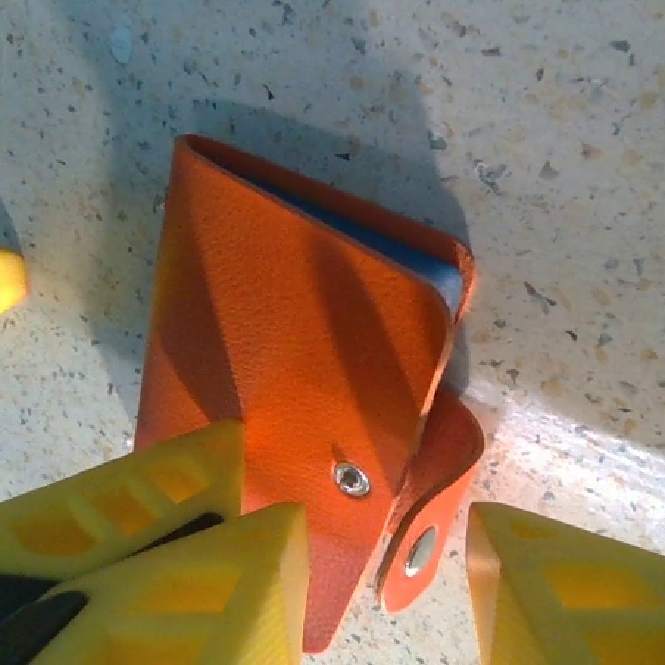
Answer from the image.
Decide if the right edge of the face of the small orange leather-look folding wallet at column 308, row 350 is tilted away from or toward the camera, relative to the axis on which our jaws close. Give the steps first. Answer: Normal (right, down, forward): [-0.53, 0.31, -0.79]
Line between the fingertips: [1.00, -0.01, -0.09]
Result: toward
